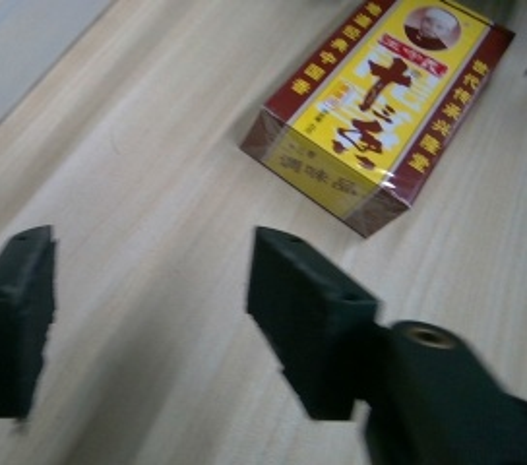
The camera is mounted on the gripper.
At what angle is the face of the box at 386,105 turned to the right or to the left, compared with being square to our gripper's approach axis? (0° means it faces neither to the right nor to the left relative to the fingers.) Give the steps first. Normal (right, down, forward): x=0.38, y=-0.42, z=-0.82
Fingers: x=-0.31, y=-0.30, z=0.90
Result: right by 7°
